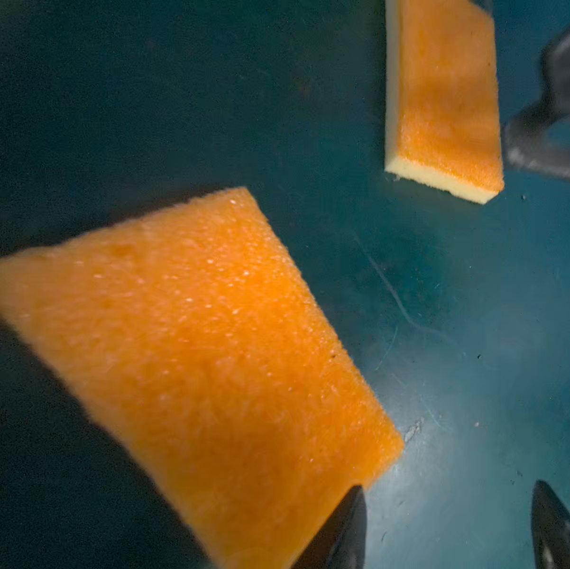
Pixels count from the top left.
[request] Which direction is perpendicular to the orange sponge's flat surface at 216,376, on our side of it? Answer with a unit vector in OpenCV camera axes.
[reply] (0.18, -0.23, -0.95)
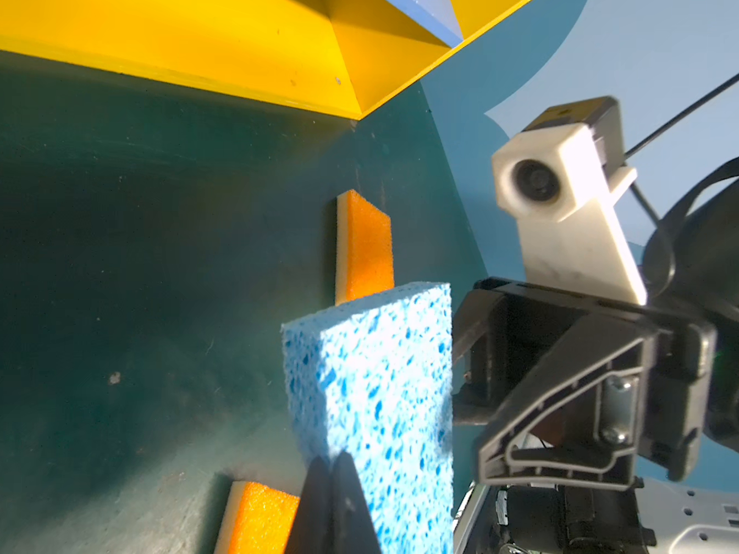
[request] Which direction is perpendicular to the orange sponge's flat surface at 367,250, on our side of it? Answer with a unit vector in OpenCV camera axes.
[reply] (0.78, -0.23, -0.58)
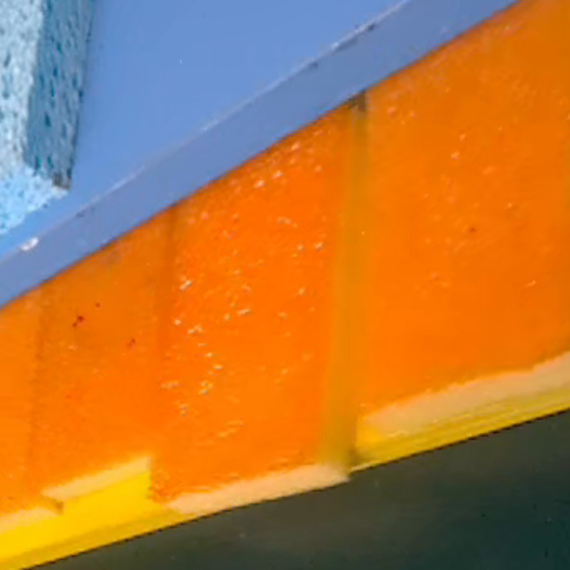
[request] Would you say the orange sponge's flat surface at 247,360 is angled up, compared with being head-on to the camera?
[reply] yes
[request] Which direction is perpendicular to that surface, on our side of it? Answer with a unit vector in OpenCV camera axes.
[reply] (-0.61, -0.41, -0.68)
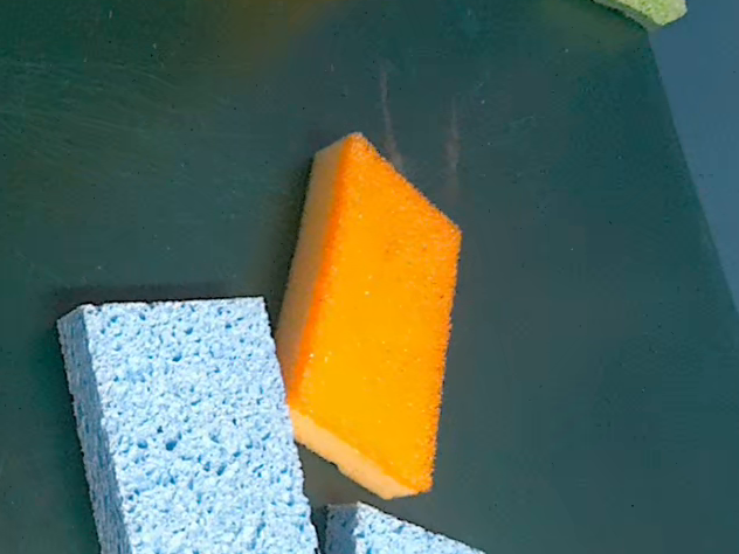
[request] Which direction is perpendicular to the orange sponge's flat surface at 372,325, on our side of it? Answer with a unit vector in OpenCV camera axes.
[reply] (0.76, -0.28, -0.59)
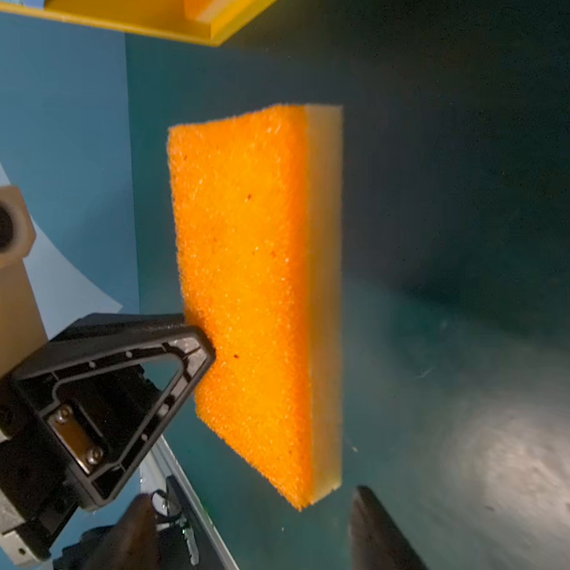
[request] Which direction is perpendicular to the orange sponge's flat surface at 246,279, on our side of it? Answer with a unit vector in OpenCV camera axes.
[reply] (-0.77, 0.20, -0.61)
